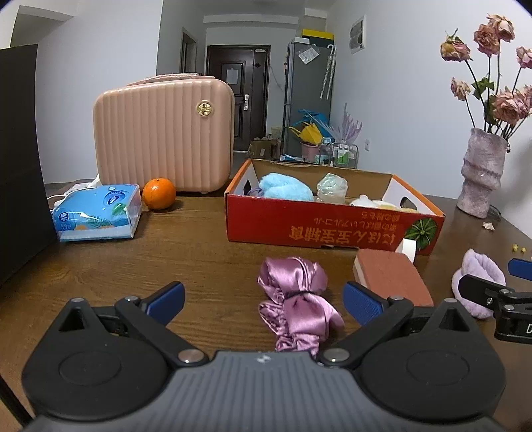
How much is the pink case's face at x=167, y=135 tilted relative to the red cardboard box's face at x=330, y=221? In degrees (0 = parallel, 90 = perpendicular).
8°
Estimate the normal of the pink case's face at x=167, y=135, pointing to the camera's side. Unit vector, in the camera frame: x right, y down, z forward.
[0.06, 0.43, -0.90]
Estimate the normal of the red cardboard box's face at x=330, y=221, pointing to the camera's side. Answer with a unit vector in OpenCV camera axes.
[-0.07, 0.45, -0.89]
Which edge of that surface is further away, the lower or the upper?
The lower edge
